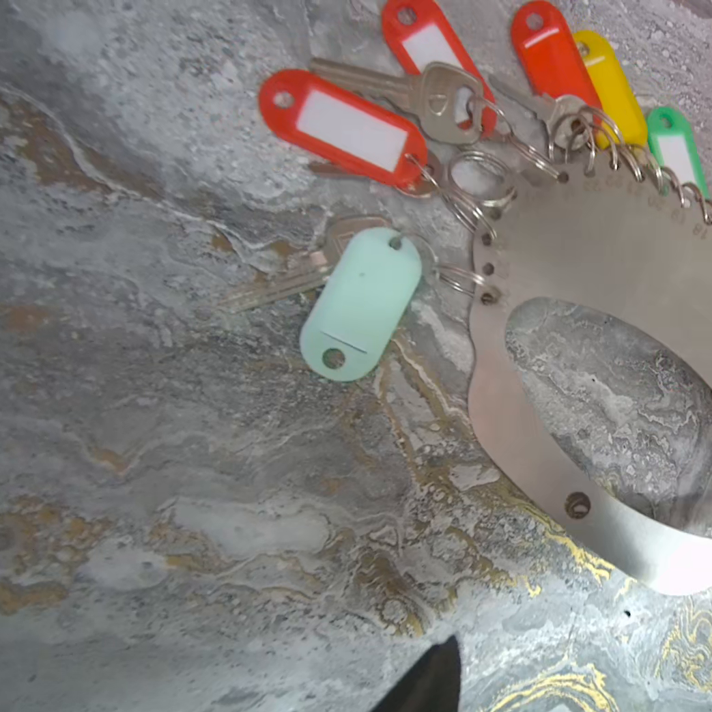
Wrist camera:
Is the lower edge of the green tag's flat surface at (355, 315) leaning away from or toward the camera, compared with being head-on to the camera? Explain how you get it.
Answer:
Normal (right, down, forward): x=-0.17, y=-0.08, z=-0.98
Result: toward
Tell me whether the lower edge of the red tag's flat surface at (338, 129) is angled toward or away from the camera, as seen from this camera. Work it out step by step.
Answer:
Normal (right, down, forward): x=-0.15, y=-0.13, z=-0.98
Result: toward
